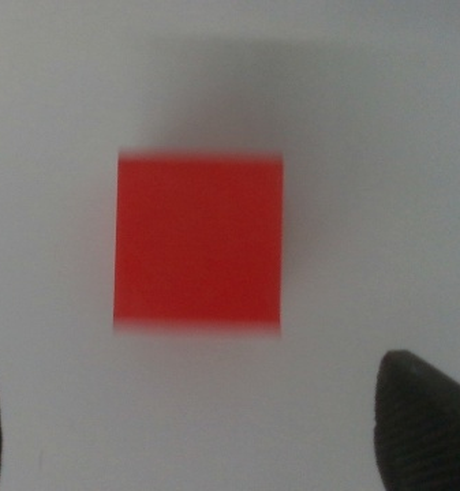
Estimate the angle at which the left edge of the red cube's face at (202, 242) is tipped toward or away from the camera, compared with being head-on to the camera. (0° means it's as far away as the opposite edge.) 4 degrees toward the camera.
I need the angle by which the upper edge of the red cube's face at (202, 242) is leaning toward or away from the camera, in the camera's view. 2 degrees away from the camera.
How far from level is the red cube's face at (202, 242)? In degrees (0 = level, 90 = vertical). 2 degrees.
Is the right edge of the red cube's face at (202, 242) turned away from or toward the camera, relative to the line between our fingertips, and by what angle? 2 degrees away from the camera.
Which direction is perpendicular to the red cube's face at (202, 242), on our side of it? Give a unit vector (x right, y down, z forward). (0.12, -0.02, -0.99)
